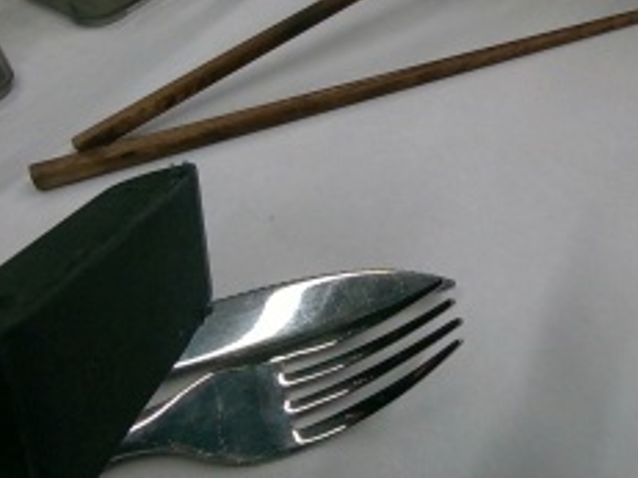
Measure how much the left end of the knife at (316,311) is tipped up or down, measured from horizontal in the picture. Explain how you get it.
Ends: left (168,350); right (449,275)
Result: Down by 15°.
